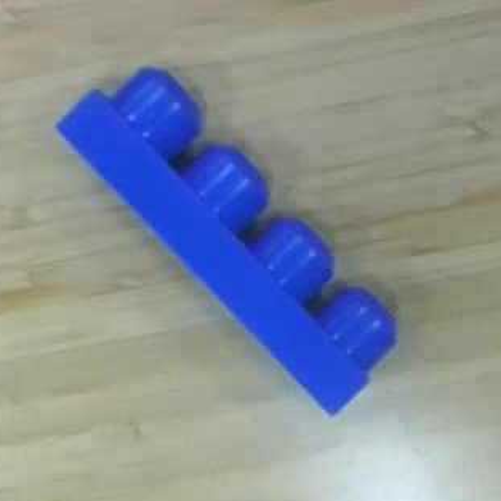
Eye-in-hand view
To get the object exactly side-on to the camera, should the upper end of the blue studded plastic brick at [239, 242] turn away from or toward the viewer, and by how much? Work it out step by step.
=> Ends: upper [97, 83]; lower [366, 385]
Axis, lower to upper (right, down, forward): x=-0.66, y=-0.74, z=0.12
Result: turn it toward the viewer by 7 degrees
